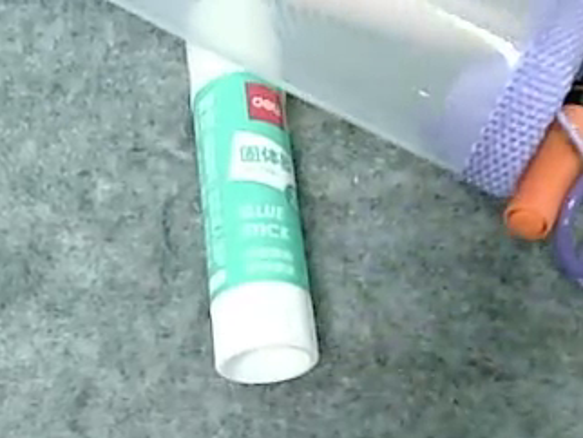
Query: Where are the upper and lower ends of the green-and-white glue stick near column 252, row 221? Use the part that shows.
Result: column 229, row 42 and column 272, row 382
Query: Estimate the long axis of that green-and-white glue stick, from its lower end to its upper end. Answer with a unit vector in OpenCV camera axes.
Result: (-0.13, -0.86, 0.50)
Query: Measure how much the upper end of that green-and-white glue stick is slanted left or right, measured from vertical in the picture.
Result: left by 7 degrees
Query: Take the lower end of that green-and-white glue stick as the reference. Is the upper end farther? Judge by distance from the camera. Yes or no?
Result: yes
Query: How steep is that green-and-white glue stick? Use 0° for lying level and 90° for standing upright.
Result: 0 degrees
